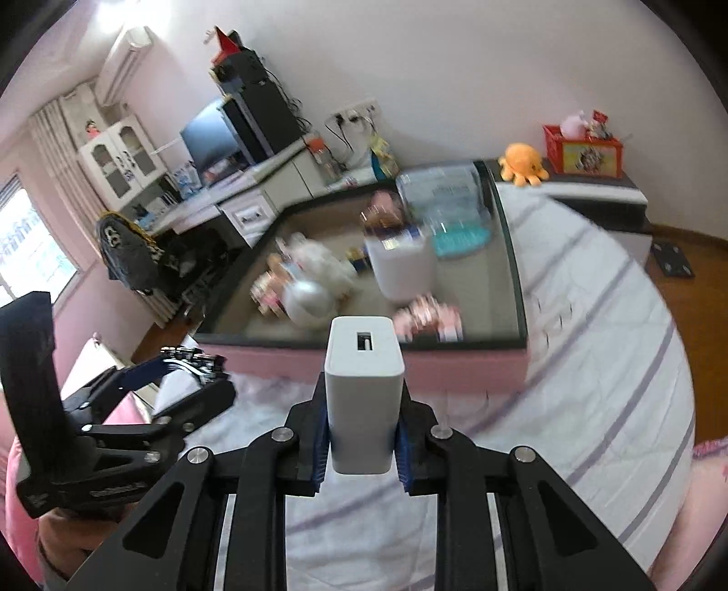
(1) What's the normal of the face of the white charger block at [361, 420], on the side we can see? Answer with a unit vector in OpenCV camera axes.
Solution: (-0.01, 0.38, -0.93)
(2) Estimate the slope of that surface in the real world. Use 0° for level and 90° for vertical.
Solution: 69 degrees.
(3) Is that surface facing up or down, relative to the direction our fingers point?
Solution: Down.
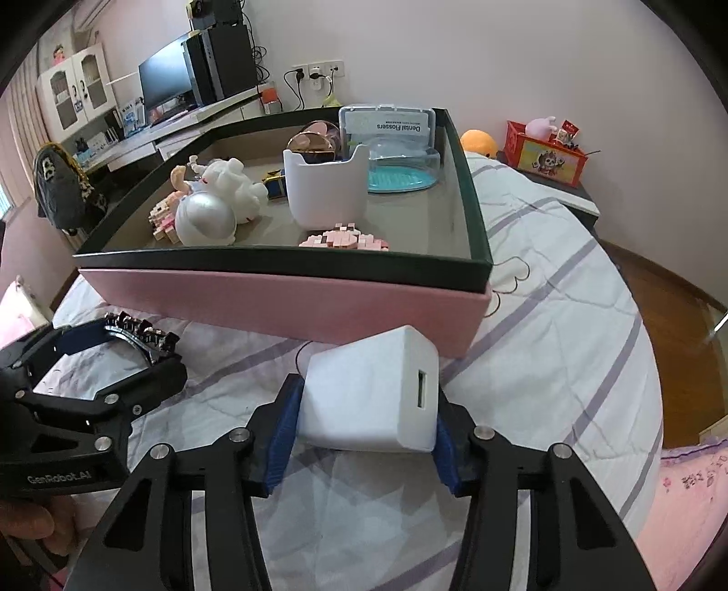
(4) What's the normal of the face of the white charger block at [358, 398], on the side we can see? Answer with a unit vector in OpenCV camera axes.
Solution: (-0.61, -0.48, -0.63)
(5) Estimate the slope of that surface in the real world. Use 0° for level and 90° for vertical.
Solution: 34 degrees.
